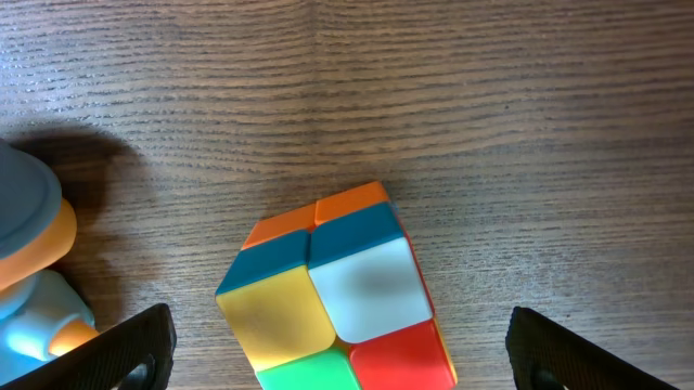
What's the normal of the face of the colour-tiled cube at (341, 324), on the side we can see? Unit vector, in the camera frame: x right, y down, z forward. x=-0.03, y=0.24, z=-0.97
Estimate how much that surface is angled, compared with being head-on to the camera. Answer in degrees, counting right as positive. -3
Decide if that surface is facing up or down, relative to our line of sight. Down
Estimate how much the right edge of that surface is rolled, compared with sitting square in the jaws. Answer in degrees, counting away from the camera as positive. -2
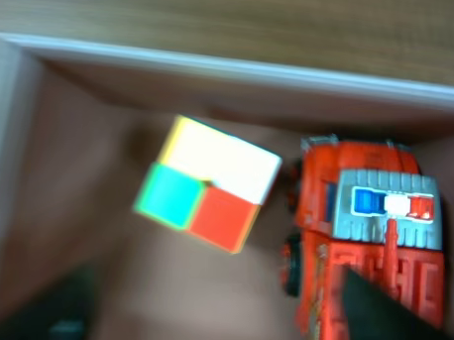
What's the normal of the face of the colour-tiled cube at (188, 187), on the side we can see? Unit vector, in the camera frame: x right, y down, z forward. x=-0.09, y=-0.07, z=-0.99
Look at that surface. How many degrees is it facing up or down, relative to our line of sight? Up by 1 degree
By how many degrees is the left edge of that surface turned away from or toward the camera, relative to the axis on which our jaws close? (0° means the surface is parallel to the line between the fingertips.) Away by 7 degrees
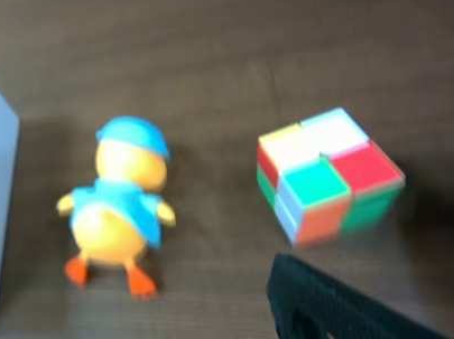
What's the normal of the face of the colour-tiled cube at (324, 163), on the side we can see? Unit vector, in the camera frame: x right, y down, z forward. x=-0.02, y=-0.50, z=-0.87
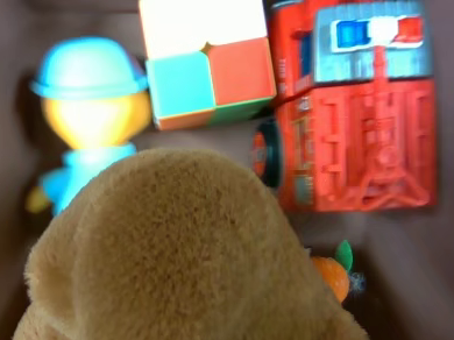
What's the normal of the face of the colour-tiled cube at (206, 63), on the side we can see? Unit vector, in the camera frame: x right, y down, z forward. x=0.12, y=0.03, z=-0.99
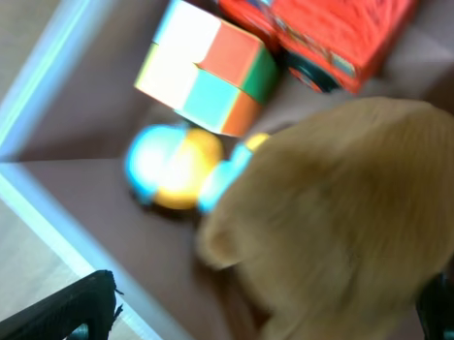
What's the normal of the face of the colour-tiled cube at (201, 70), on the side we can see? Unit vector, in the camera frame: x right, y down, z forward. x=-0.31, y=0.10, z=-0.95
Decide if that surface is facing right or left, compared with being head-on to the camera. Left
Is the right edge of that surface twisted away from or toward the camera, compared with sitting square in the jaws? Toward
